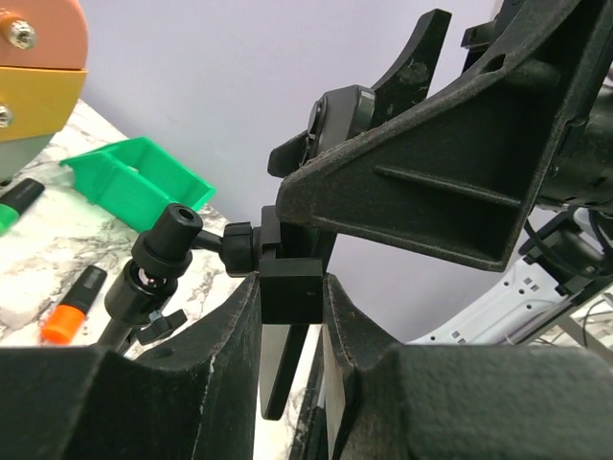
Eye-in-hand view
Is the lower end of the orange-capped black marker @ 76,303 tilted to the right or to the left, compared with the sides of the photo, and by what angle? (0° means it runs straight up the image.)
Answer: 33° to the left
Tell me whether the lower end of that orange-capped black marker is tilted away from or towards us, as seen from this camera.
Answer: Towards us
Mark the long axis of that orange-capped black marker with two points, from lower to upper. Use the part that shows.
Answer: 51,342 and 99,268
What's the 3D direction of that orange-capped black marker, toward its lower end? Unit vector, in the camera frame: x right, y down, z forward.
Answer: [0.09, 0.50, -0.86]
